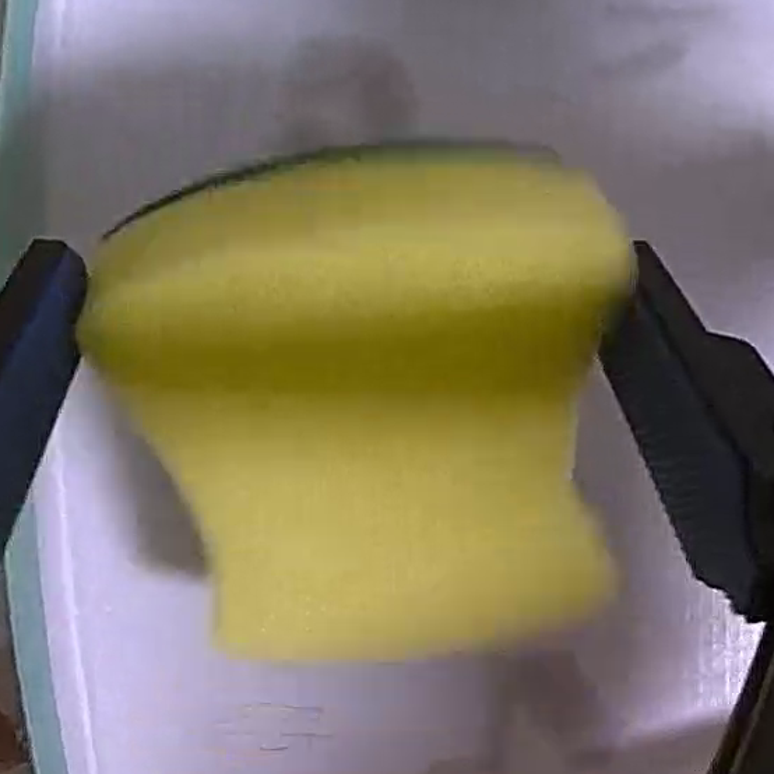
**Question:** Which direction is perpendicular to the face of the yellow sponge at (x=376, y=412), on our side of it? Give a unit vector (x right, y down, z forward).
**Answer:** x=0.08, y=0.55, z=-0.83

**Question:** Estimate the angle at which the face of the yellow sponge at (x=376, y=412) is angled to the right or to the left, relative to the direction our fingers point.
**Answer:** 1 deg right

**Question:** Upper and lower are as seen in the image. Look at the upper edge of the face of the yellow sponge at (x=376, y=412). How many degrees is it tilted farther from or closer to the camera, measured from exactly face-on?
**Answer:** 35 deg closer

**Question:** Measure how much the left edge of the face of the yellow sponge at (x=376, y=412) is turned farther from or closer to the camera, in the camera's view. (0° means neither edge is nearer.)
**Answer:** 5 deg closer

